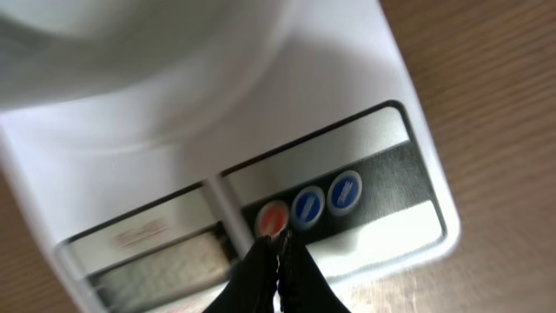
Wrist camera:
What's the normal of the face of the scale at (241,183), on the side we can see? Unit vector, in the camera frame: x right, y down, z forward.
[-0.06, 0.18, -0.98]
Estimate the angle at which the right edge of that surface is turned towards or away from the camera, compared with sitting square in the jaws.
3 deg towards
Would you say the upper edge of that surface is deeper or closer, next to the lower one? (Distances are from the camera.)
closer
